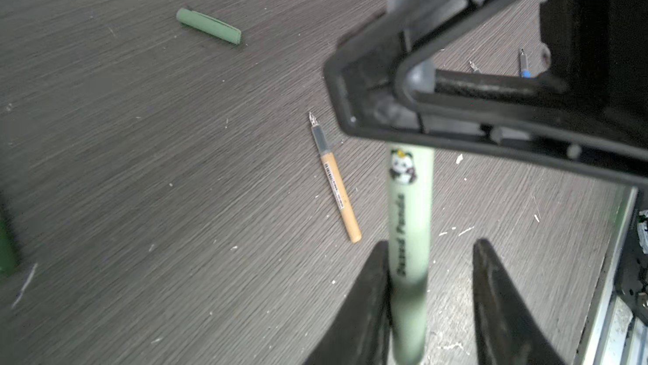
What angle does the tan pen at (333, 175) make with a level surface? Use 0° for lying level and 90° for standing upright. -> 2 deg
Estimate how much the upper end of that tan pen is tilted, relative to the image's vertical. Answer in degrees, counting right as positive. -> -20
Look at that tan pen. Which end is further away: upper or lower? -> The upper end
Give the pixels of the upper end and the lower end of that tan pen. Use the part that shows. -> (310, 112) and (357, 241)
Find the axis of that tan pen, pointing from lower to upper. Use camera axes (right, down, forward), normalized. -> [-0.37, -0.91, 0.21]
